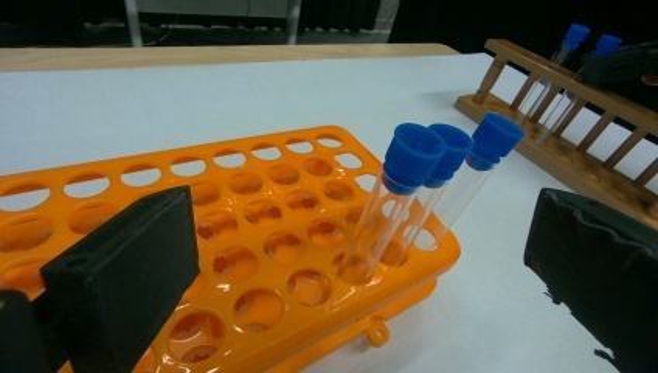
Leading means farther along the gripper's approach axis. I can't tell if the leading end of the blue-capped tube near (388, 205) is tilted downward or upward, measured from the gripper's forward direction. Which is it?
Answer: down
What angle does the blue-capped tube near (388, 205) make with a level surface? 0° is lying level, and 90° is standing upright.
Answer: 89 deg
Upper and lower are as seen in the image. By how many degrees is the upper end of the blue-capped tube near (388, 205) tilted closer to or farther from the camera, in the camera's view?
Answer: closer by 44 deg
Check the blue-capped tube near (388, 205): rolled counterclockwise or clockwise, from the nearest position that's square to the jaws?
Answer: CW
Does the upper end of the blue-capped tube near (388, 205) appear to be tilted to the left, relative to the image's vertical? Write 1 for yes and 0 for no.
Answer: 0
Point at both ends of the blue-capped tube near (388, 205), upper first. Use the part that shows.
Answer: (426, 126) and (350, 284)
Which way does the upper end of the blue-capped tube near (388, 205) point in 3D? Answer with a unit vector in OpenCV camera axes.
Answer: x=0.21, y=-0.72, z=-0.66
